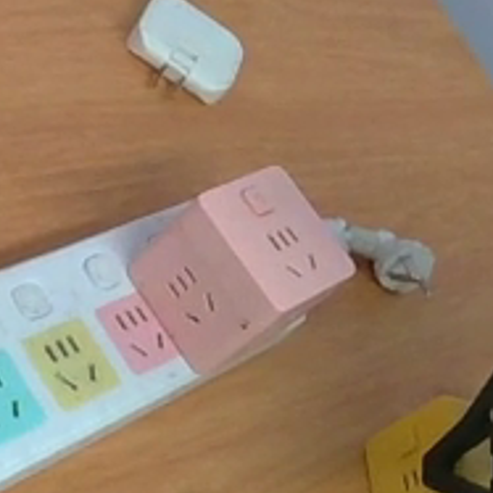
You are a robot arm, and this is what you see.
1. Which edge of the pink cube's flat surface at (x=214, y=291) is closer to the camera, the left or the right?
right
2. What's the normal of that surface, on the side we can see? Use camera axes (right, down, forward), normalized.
(-0.60, 0.28, -0.75)
